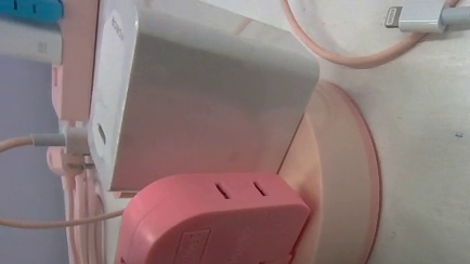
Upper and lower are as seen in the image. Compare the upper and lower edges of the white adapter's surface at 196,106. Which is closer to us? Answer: upper
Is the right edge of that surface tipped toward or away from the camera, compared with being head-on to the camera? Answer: away
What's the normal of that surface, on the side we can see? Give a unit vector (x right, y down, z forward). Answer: [0.33, 0.53, -0.78]
